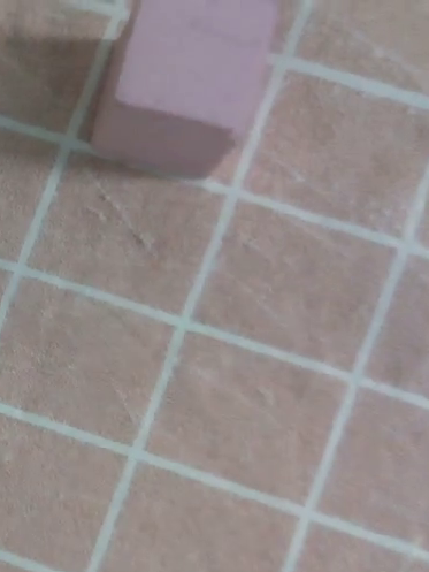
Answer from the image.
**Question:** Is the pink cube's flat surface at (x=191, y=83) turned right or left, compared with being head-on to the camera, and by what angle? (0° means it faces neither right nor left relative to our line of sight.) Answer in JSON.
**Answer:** {"direction": "right", "degrees": 15}

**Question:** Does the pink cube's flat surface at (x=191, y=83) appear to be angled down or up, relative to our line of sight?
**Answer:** Up

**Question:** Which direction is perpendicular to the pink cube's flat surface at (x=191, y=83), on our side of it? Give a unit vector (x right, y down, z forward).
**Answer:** x=0.27, y=-0.23, z=-0.94

